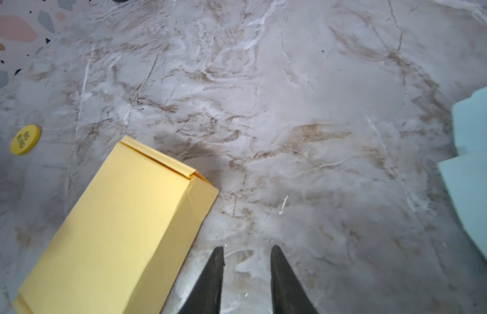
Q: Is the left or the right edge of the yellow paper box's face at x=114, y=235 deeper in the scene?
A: left
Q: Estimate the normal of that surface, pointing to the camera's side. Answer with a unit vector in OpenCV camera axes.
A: [-0.24, -0.37, -0.90]
